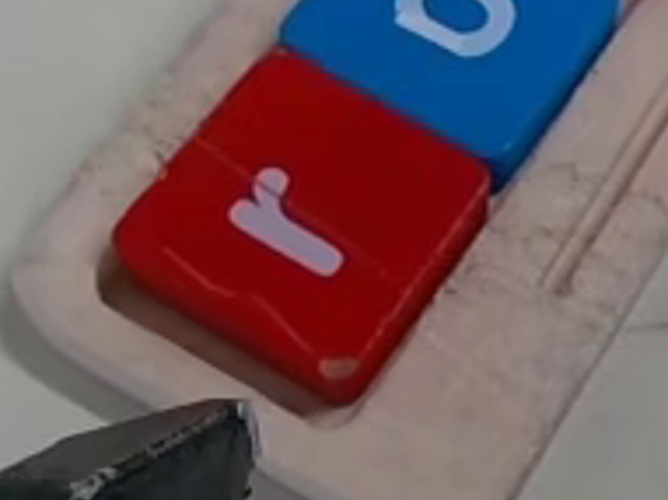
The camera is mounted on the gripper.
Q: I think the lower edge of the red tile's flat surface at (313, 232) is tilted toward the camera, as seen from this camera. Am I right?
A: yes
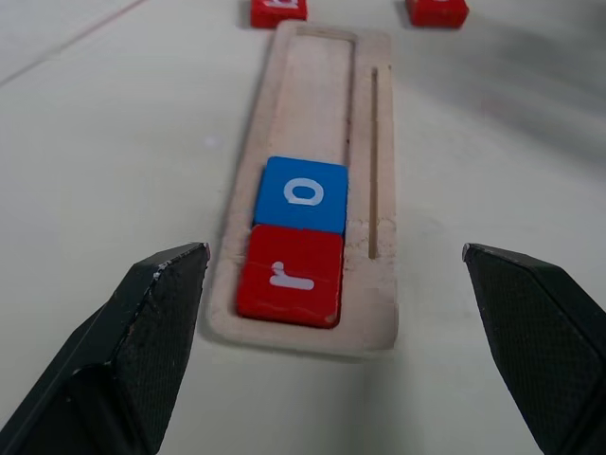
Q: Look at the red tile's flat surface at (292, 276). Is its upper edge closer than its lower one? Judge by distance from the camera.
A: no
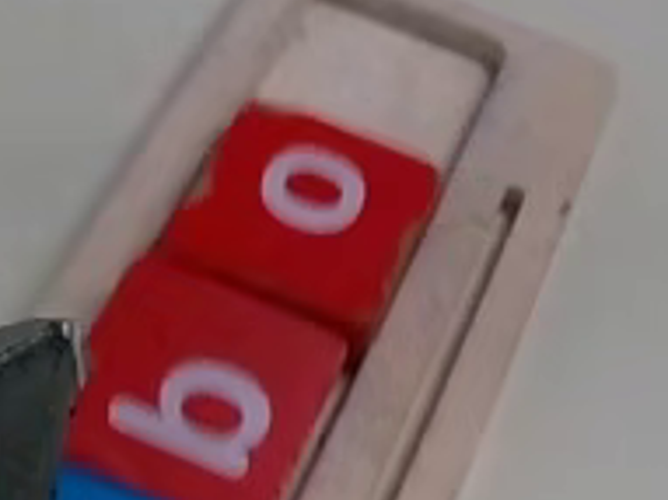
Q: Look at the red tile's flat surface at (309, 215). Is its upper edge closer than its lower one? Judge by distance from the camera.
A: no
